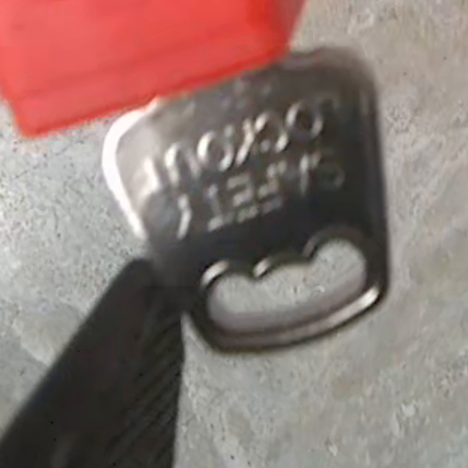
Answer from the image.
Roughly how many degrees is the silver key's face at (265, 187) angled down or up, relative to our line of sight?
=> 23 deg down
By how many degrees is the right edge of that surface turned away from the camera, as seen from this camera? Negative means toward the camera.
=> 0
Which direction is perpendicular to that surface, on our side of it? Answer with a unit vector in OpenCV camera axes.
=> [-0.02, 0.43, -0.90]
